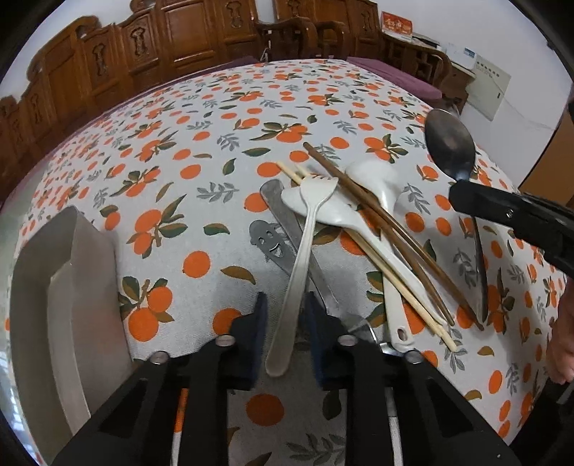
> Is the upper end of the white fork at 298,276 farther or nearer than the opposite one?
Farther
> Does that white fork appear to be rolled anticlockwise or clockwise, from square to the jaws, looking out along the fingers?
Clockwise
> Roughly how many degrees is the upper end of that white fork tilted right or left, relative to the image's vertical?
12 degrees right
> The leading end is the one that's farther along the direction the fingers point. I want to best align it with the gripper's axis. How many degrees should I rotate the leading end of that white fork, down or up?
Turn it 59 degrees down
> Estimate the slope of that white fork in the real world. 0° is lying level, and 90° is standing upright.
14 degrees
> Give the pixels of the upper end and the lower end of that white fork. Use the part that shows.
319,174 and 275,377
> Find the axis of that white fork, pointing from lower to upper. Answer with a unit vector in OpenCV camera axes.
(0.22, -0.92, 0.32)
